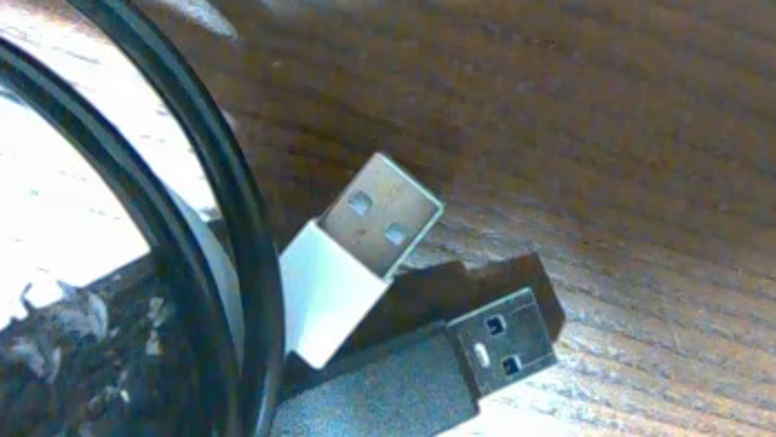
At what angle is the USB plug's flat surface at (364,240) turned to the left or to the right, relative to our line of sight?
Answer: 3 degrees left
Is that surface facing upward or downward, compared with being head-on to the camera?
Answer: down
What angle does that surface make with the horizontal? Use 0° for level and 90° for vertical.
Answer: 10 degrees
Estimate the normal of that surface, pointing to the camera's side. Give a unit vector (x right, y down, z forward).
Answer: (-0.03, 0.22, -0.97)
